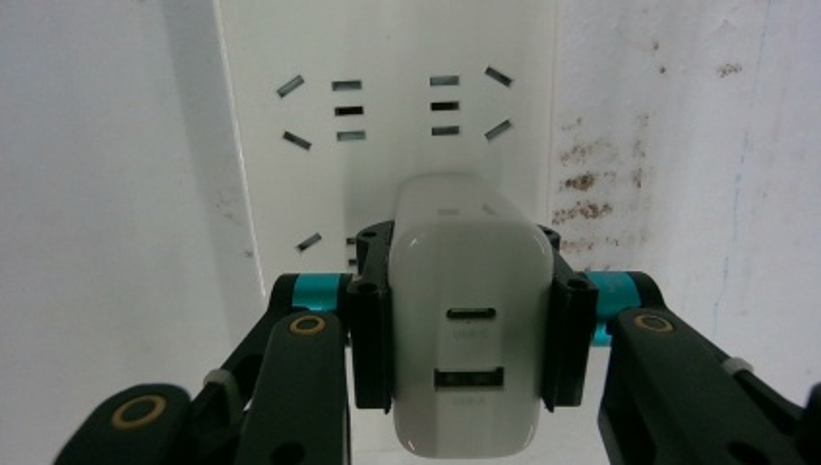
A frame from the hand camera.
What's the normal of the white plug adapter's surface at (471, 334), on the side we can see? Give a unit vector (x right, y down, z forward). (0.07, 0.27, -0.96)
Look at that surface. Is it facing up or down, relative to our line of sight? down
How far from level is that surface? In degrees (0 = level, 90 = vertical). 2°
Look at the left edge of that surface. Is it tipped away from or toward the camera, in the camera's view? toward the camera
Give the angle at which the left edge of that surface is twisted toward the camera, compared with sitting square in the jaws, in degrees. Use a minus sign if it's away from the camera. 4
